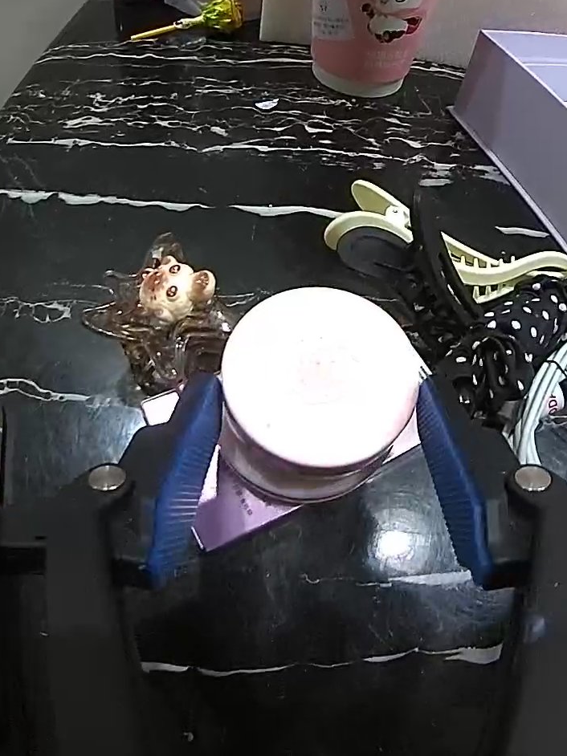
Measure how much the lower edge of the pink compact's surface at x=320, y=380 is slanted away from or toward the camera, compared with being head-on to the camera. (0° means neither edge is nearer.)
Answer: 28° toward
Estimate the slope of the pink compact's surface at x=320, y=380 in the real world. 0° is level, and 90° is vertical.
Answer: 5°
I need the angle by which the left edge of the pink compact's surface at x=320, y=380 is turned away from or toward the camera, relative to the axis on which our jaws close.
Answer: 4° toward
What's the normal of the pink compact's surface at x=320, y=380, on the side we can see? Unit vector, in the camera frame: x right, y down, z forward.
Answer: (0.03, -0.47, -0.88)
